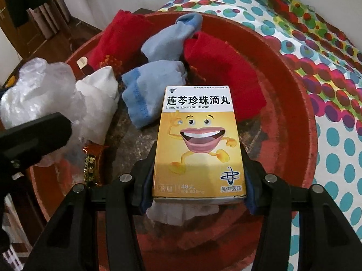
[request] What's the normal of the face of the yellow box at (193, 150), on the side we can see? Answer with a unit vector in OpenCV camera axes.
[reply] (-0.07, -0.48, -0.87)
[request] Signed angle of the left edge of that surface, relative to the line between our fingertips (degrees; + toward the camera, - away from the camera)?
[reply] 1
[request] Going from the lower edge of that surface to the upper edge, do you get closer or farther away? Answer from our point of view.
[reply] Farther away.
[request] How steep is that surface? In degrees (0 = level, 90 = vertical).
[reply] 10°.
